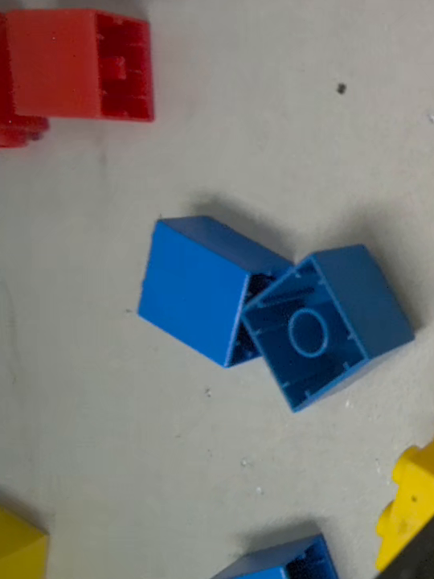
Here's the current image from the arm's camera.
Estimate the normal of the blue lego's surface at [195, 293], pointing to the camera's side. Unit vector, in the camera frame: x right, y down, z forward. x=-0.79, y=0.17, z=-0.59
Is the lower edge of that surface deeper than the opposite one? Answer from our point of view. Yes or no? yes
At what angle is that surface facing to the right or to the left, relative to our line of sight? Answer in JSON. {"direction": "left", "degrees": 55}
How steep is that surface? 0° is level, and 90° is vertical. 0°
